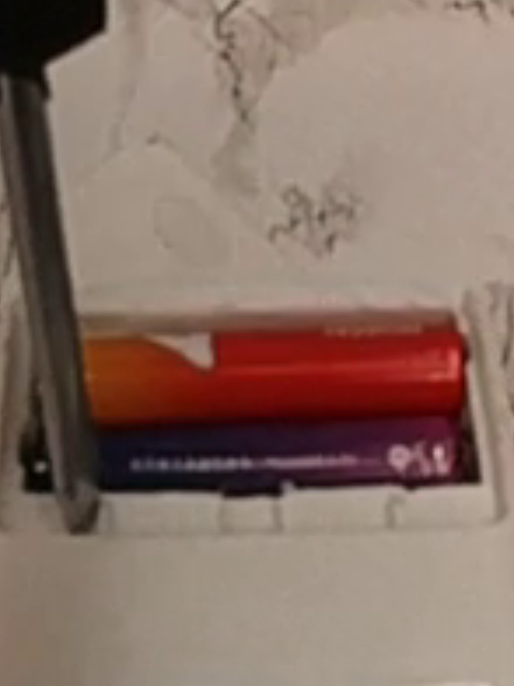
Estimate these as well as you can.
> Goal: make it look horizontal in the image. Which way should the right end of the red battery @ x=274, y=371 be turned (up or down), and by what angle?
Turn it 3 degrees down.
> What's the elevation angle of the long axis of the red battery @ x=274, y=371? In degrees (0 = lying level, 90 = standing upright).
13 degrees.
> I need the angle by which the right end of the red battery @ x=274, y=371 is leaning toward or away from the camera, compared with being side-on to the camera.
3 degrees away.
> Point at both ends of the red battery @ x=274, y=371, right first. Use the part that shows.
x=463, y=362 and x=85, y=380
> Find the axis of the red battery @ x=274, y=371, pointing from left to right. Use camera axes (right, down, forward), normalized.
x=1.00, y=-0.05, z=0.04
